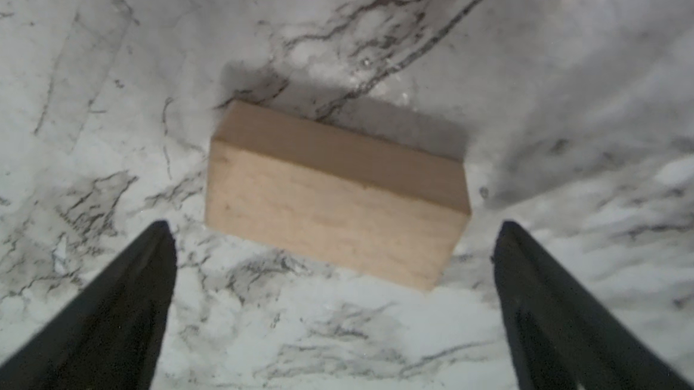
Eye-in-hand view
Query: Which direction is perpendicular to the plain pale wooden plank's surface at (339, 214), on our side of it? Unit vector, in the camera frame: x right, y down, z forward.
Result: x=-0.12, y=0.74, z=-0.67
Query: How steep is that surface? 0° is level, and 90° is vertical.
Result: 1°.
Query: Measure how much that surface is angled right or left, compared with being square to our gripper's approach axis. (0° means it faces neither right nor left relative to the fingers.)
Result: Left by 9°.
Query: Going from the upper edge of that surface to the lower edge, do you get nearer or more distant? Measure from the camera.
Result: More distant.
